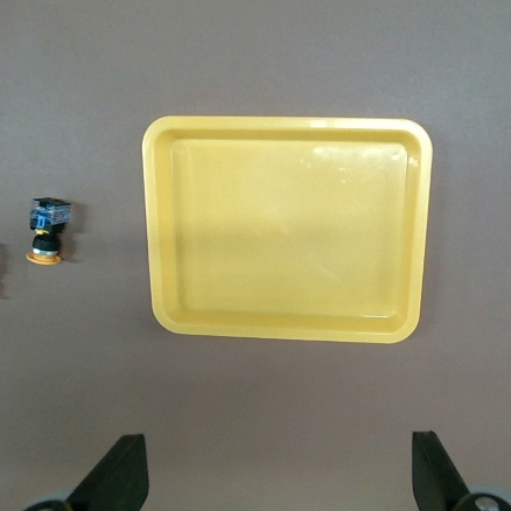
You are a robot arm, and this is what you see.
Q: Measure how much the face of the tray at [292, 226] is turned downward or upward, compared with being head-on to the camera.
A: downward by 7 degrees
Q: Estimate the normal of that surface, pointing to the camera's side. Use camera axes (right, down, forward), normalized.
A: x=-0.20, y=0.19, z=-0.96
